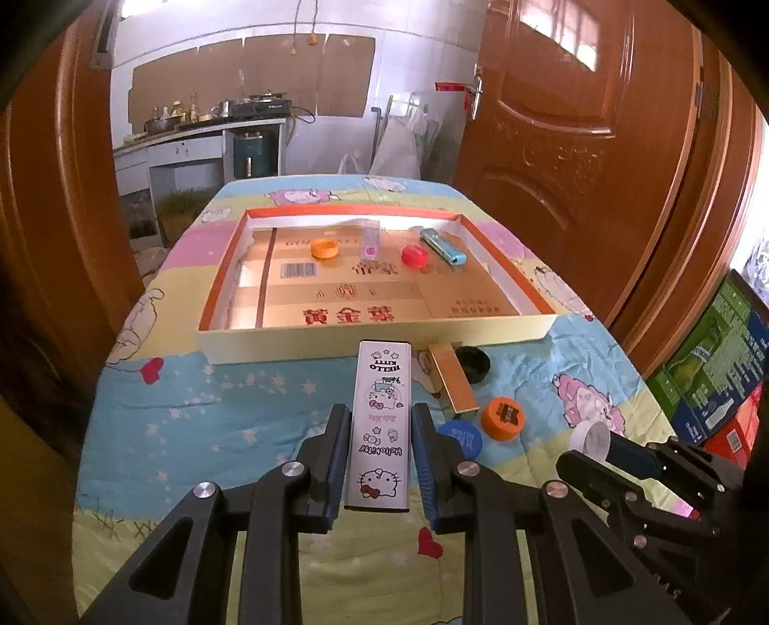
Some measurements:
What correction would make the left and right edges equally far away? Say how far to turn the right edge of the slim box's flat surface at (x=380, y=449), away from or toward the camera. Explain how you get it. Normal (right, down, forward): [0.04, -0.59, -0.80]
Result: turn it toward the camera by 2 degrees
